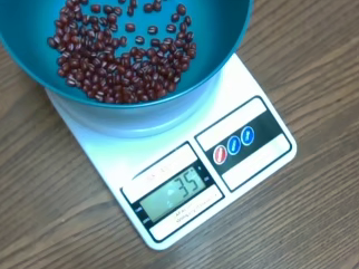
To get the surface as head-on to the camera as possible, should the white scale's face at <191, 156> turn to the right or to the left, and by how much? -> turn it left by 9°
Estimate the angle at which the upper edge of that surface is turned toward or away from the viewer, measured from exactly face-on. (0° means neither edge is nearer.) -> away by 7°
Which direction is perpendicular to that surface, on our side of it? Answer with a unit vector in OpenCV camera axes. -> x=0.13, y=-0.18, z=-0.98
